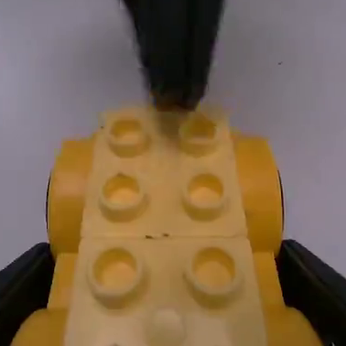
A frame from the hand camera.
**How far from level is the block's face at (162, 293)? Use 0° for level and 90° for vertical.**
1°.

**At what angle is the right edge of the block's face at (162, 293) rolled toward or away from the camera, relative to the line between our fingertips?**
Toward by 1°.

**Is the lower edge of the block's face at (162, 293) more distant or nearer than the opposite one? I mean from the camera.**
Nearer.

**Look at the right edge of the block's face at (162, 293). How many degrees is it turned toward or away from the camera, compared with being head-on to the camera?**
Toward by 2°.

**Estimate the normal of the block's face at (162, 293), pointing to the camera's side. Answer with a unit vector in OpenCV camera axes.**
x=-0.01, y=-0.61, z=-0.79

